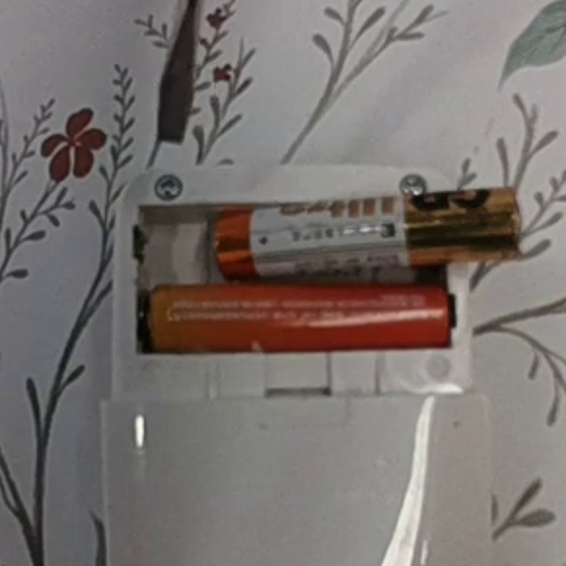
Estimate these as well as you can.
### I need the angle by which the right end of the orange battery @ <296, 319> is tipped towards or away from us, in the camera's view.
Away by 3 deg.

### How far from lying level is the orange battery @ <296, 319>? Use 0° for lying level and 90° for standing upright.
11 deg.

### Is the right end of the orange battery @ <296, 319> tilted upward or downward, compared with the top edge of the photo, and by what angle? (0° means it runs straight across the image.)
Up by 1 deg.

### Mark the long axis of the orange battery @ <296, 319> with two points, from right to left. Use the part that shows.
<452, 316> and <141, 321>

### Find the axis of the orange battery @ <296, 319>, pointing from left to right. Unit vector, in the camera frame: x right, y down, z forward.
x=1.00, y=-0.01, z=0.03

